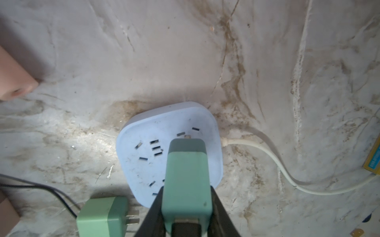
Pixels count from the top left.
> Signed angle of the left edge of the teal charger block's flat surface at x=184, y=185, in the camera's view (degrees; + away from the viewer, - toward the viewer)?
-1
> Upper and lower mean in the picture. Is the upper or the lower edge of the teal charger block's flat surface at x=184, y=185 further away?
Upper
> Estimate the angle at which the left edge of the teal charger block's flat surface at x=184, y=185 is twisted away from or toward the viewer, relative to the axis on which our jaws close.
Toward by 2°
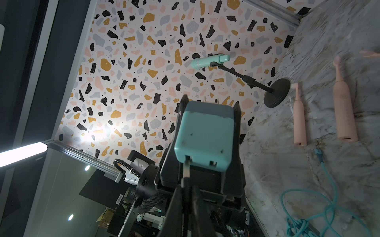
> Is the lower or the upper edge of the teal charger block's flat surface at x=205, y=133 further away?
Upper
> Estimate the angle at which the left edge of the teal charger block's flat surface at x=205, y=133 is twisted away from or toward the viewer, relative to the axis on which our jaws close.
Away by 4°
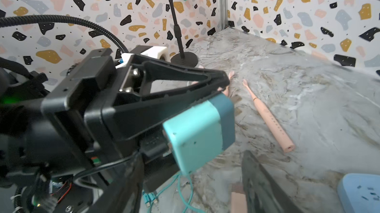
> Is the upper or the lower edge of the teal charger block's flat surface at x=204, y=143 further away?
Lower
